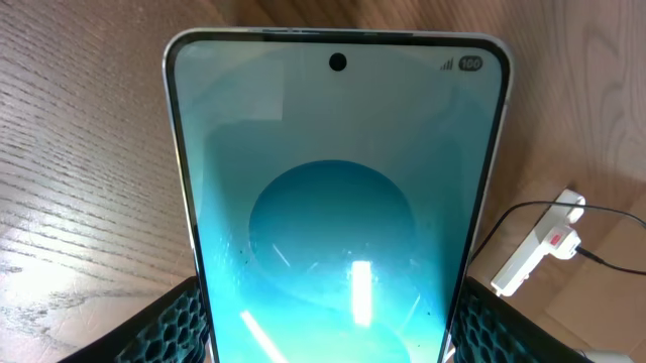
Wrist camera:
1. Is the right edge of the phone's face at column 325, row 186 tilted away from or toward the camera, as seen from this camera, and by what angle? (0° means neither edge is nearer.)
2 degrees toward the camera
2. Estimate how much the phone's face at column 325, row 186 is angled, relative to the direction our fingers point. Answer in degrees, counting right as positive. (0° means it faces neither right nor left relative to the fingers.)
-1
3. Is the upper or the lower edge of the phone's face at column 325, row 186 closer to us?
the upper edge
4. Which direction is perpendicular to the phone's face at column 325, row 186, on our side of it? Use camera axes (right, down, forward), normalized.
[-0.04, 0.40, -0.91]
